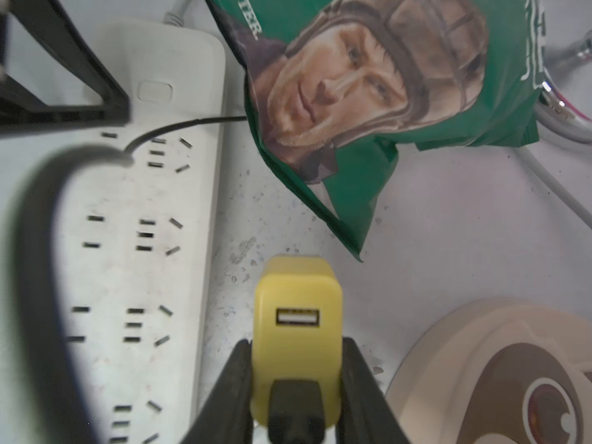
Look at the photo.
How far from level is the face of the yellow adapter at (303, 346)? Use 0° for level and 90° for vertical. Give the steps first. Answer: Normal (right, down, forward): (0.00, -0.01, -1.00)
Up: (0.16, -0.06, -0.99)
Result: 10°
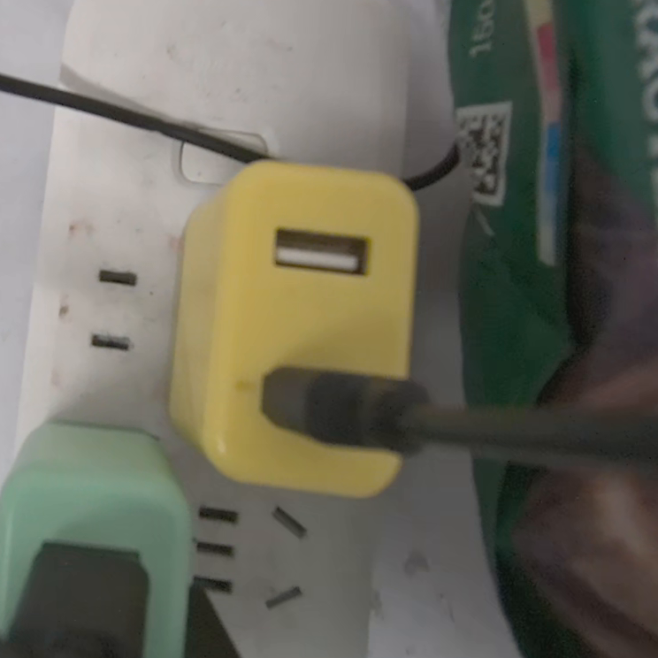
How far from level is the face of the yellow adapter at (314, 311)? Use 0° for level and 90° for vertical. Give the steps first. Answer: Normal (right, down, forward): (0.21, -0.06, -0.98)
Up: (0.33, -0.03, -0.94)
Result: 7°
